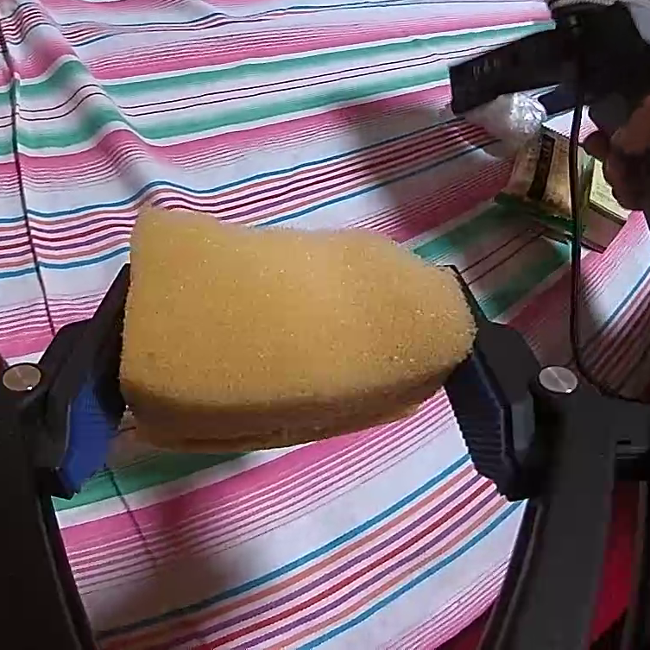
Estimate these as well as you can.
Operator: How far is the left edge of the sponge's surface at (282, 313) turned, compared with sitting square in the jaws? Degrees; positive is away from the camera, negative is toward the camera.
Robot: -6
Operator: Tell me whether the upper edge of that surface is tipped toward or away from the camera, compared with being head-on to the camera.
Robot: away from the camera
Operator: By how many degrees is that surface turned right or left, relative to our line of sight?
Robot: 7 deg right
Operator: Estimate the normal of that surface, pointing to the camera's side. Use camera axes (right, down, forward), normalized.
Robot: [0.16, -0.55, -0.82]
